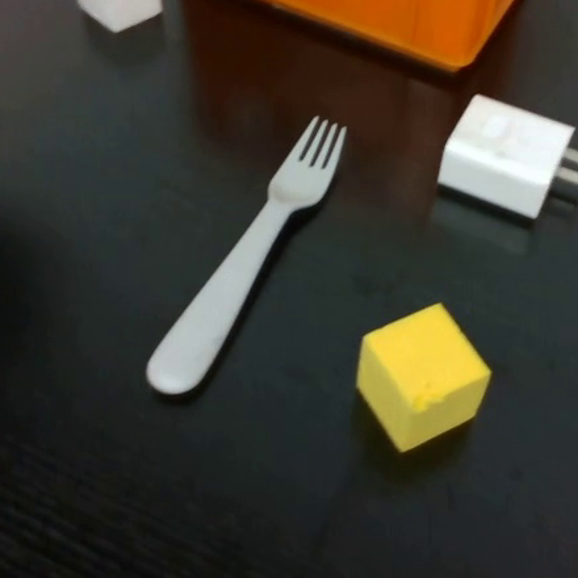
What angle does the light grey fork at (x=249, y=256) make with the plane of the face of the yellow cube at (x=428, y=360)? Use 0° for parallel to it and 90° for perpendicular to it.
4 deg
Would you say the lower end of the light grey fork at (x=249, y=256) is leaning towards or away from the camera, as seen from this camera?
Towards the camera
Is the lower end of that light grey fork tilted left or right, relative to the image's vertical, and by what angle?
33 deg left
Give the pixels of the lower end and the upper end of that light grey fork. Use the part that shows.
(x=161, y=392) and (x=335, y=122)
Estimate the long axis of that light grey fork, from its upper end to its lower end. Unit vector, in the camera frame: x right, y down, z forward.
(-0.41, 0.71, -0.58)
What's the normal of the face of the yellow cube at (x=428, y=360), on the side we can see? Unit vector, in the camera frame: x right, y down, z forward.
(0.01, -0.57, -0.82)
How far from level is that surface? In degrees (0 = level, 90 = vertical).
2 deg
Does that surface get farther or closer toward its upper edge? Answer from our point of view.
Farther
